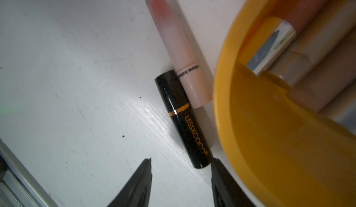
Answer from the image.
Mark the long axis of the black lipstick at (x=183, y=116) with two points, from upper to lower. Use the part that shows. (x=163, y=73) and (x=206, y=166)
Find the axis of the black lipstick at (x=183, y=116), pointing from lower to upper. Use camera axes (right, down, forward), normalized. [-0.45, -0.89, -0.11]
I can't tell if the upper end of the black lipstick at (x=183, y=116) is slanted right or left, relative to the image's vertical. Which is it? left
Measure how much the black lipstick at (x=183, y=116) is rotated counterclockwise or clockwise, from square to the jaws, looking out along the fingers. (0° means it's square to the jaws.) counterclockwise by 29 degrees
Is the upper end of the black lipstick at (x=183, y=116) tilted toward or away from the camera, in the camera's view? toward
